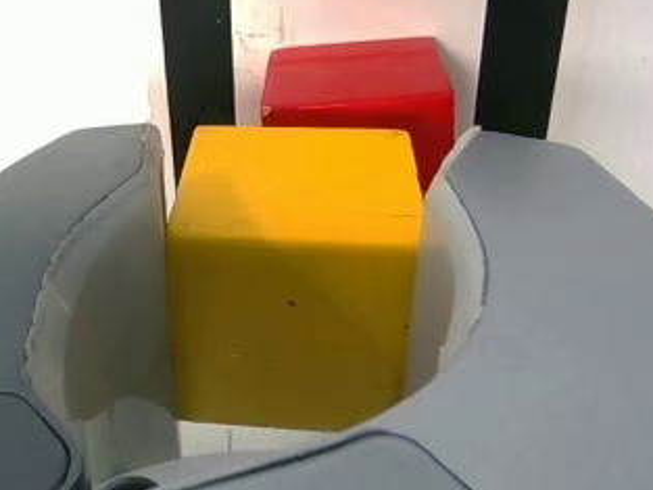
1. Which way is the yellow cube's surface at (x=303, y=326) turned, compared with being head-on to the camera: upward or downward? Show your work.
Normal (right, down, forward): [0.04, 0.48, -0.88]
Result: downward
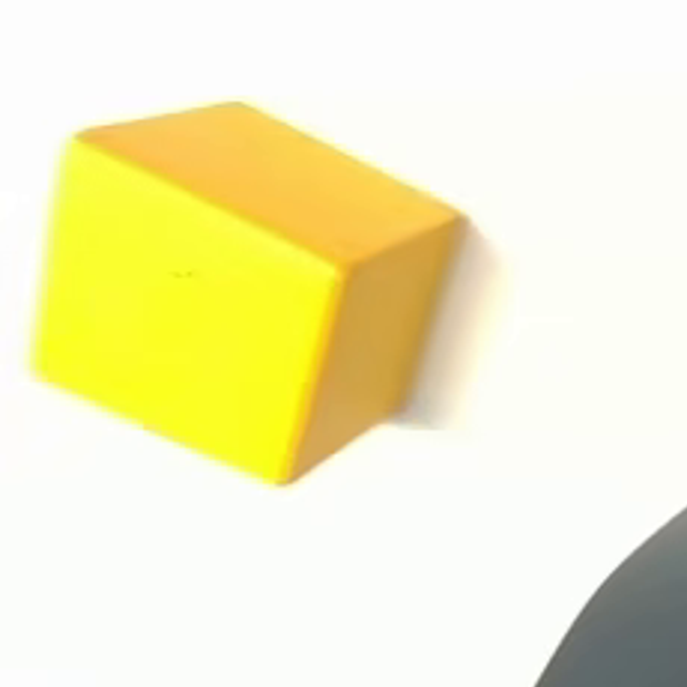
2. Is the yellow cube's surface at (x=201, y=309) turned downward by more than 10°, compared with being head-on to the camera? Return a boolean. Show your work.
Normal (right, down, forward): [-0.46, 0.29, -0.84]
Result: true
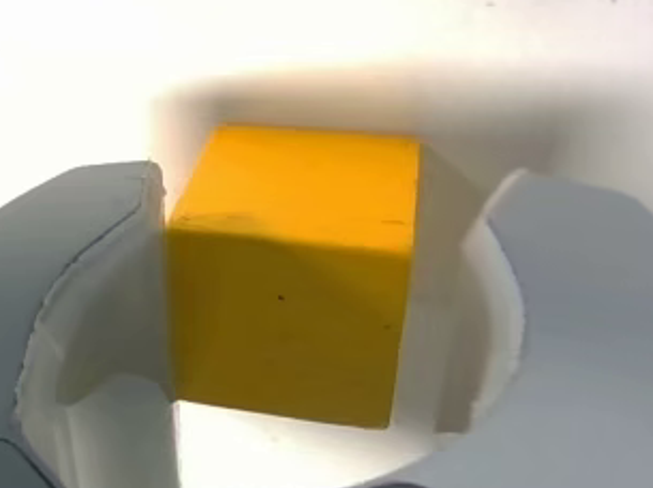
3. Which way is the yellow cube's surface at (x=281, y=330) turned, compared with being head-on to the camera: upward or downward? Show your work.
Normal (right, down, forward): [-0.04, 0.35, -0.94]
Result: downward
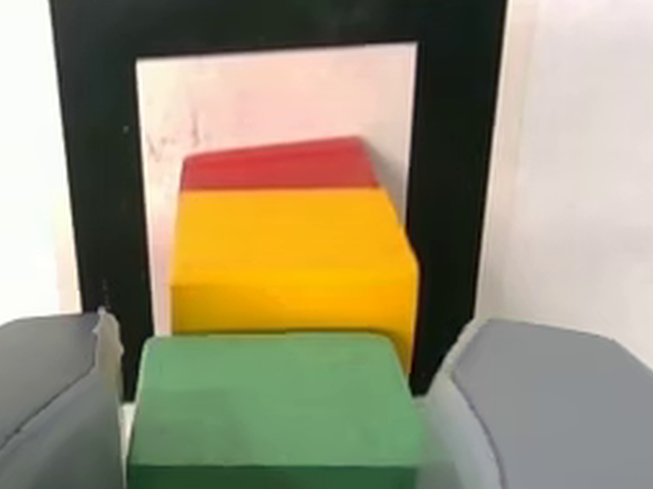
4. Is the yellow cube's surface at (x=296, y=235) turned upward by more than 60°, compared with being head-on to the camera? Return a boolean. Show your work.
Normal (right, down, forward): [0.04, -0.93, -0.37]
Result: true
